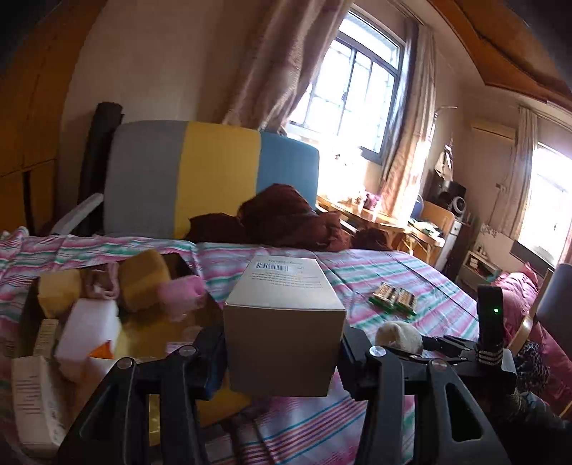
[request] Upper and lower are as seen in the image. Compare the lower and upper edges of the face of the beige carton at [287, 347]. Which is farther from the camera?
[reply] Lower.
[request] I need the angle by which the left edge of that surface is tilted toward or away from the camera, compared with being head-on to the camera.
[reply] 0 degrees.
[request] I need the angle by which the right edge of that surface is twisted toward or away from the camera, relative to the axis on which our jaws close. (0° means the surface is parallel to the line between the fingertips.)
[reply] 2 degrees toward.
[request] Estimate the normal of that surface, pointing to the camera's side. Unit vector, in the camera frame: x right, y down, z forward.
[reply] (0.00, 0.14, -0.99)
